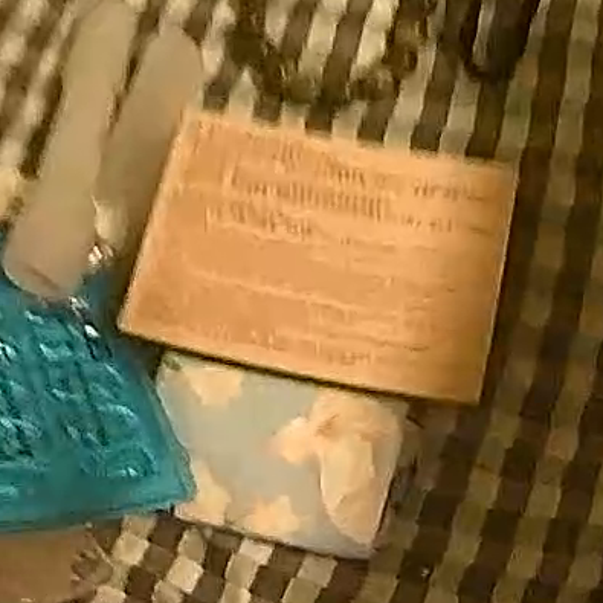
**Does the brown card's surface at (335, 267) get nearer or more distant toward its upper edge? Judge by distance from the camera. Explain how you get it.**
Normal (right, down, forward): [-0.04, -0.11, -0.99]
Result: more distant

